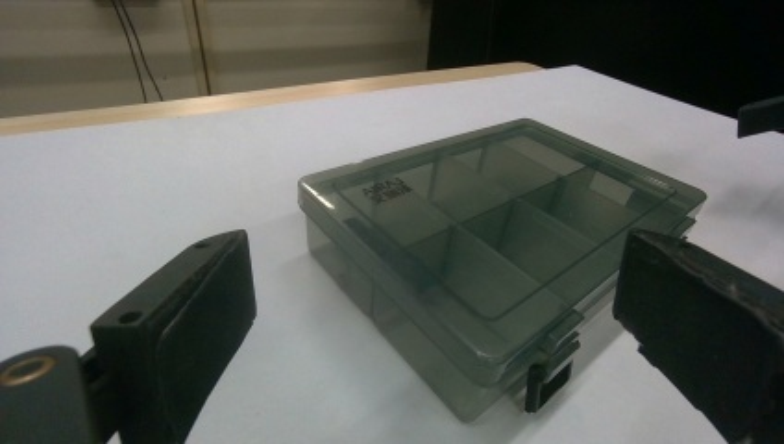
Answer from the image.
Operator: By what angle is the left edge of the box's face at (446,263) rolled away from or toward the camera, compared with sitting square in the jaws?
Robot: 8 degrees toward
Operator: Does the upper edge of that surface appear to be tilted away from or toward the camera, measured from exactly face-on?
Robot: away
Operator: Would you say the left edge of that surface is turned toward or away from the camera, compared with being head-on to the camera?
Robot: toward
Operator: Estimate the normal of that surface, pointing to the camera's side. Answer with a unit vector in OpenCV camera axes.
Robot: [0.13, -0.81, -0.57]
